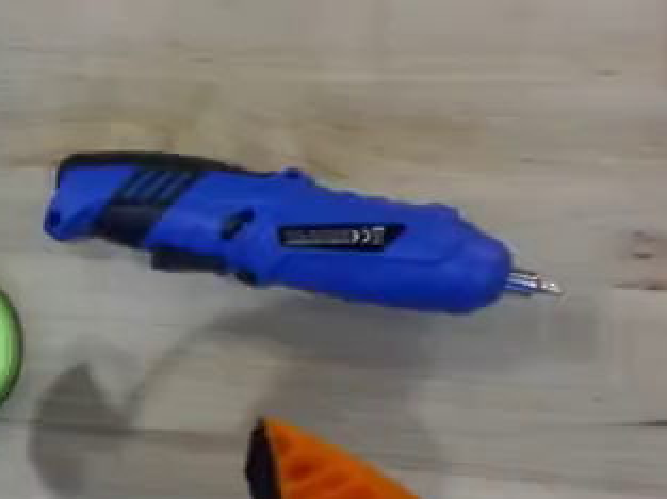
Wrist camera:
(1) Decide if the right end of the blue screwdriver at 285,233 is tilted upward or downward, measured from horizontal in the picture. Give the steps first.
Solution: Ends: right 562,290; left 52,186
Result: Down.
